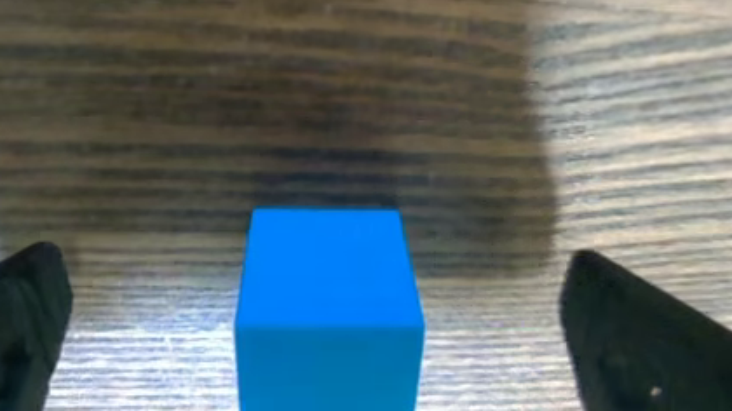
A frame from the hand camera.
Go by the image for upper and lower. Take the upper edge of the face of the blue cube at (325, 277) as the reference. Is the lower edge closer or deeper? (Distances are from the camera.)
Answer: Closer
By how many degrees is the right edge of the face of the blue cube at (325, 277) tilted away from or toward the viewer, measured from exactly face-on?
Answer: Away from the viewer by 2°
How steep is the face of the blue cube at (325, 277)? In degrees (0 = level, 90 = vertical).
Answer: 88°
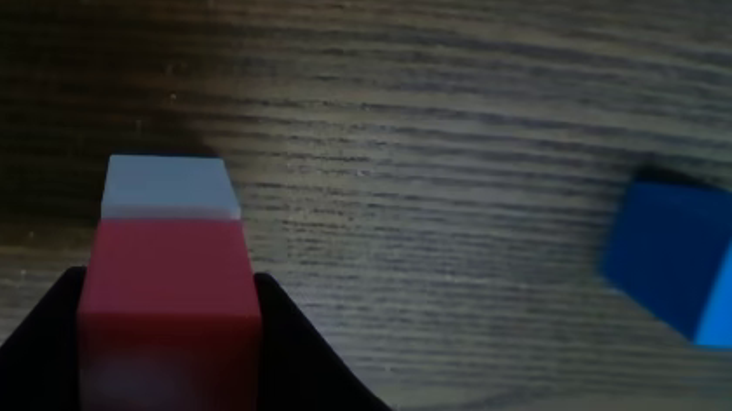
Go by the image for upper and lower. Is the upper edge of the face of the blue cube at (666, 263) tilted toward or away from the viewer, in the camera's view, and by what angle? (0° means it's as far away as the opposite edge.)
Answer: Away from the viewer by 3°
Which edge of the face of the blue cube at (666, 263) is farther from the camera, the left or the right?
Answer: The left edge
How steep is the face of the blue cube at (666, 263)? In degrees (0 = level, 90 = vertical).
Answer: 89°
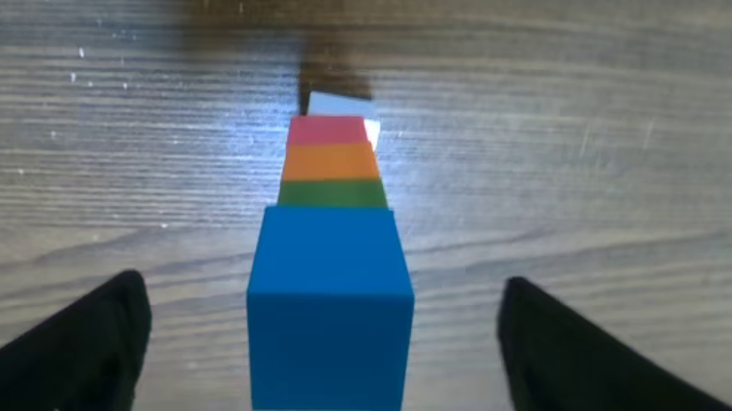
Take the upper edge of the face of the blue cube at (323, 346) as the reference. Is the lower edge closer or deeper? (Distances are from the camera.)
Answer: Deeper
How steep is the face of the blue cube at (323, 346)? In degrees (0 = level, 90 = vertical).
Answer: 5°
